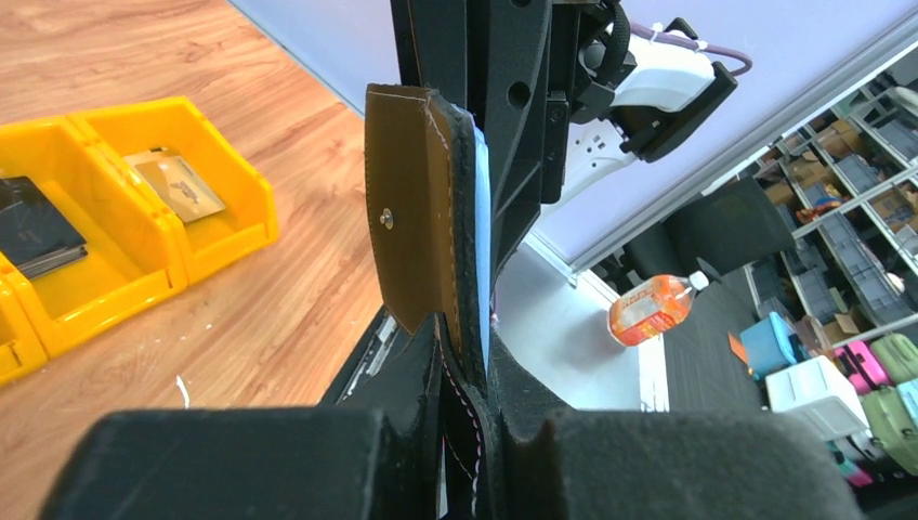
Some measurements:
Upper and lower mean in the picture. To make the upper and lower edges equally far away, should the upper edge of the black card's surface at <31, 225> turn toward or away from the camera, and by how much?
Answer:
Turn it toward the camera by 36°
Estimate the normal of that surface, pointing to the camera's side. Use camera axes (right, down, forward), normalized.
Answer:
x=0.62, y=-0.54, z=-0.57
